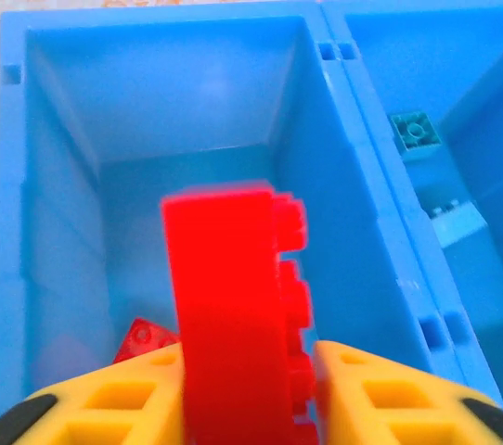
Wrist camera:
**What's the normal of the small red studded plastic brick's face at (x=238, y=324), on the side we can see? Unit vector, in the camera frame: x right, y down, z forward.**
[0.05, 0.16, -0.99]

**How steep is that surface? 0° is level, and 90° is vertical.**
31°

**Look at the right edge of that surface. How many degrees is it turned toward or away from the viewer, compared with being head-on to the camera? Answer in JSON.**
{"direction": "away", "degrees": 1}

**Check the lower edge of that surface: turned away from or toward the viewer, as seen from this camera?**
away

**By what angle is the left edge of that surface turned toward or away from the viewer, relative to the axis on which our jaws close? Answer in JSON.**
{"direction": "toward", "degrees": 4}

